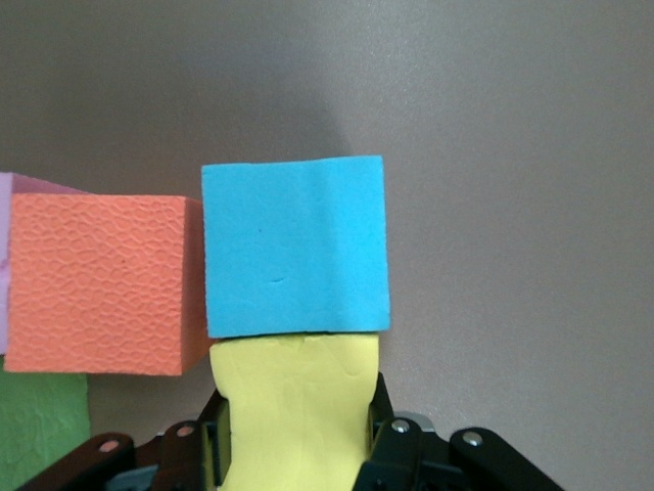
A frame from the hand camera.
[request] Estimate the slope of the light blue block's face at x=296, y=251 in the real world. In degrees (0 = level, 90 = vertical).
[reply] 0 degrees
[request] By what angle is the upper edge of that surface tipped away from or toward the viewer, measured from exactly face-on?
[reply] 1 degree away from the viewer
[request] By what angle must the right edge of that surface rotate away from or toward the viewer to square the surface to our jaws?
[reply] Turn it 1 degree away from the viewer
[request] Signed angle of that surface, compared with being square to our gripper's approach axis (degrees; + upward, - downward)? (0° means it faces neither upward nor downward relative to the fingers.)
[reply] 8
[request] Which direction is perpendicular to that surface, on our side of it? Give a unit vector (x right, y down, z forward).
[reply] [-0.02, -0.03, -1.00]
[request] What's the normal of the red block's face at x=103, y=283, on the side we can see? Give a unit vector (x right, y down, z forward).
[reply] [0.00, -0.03, -1.00]
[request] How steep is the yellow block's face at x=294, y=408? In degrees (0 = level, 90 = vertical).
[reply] 3 degrees
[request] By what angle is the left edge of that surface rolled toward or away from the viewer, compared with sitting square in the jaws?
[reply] 3 degrees away from the viewer
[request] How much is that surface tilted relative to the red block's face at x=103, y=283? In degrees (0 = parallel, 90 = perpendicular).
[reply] 3 degrees
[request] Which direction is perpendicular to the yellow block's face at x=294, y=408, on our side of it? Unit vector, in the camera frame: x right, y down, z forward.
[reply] [-0.04, 0.01, -1.00]
